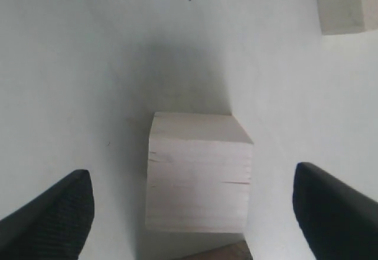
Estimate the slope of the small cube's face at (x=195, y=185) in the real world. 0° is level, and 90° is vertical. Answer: 0 degrees.
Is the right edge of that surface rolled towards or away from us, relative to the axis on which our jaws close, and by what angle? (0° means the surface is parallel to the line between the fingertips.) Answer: 3 degrees away from us.
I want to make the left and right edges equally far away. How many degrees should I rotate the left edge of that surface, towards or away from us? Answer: Turn it 6 degrees away from us.
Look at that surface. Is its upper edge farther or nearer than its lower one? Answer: Nearer.
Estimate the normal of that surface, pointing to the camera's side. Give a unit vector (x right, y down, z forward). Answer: [0.08, 0.27, -0.96]
